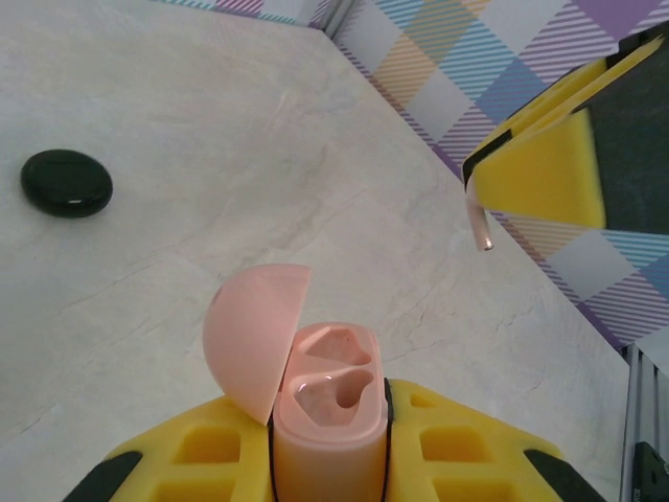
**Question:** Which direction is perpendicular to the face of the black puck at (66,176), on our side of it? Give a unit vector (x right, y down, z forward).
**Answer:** [0.55, -0.54, -0.63]

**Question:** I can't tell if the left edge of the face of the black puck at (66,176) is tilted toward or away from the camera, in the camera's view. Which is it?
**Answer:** Toward.

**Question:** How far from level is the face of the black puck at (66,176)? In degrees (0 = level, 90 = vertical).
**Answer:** 2 degrees.

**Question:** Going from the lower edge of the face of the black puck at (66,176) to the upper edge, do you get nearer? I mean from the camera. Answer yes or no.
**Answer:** No.

